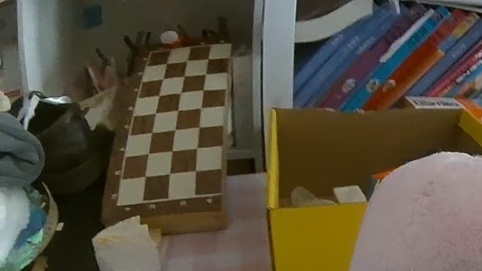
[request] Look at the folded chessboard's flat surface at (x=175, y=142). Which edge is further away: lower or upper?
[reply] Upper
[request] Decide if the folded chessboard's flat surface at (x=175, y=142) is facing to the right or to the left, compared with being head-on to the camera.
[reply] Left
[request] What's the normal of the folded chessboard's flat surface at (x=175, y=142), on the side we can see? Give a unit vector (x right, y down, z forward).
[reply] (-0.09, -0.64, -0.77)
